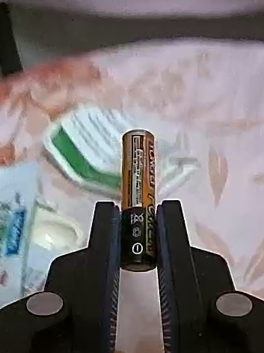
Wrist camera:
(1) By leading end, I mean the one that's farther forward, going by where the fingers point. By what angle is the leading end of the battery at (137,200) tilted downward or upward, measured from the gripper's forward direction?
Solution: Up by 23°.
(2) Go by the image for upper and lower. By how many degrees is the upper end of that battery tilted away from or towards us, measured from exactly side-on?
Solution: Away by 40°.
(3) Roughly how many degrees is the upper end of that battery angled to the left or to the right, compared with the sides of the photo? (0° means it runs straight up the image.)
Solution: 0°.
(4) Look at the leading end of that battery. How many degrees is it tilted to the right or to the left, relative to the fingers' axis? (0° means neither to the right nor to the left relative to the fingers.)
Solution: 0°.
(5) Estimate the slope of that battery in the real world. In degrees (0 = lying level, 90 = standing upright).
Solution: 6°.
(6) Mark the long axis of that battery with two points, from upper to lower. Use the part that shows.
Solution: (137,130) and (137,271)
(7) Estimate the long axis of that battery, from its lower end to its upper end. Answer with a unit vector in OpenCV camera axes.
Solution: x=0.00, y=-0.75, z=0.67
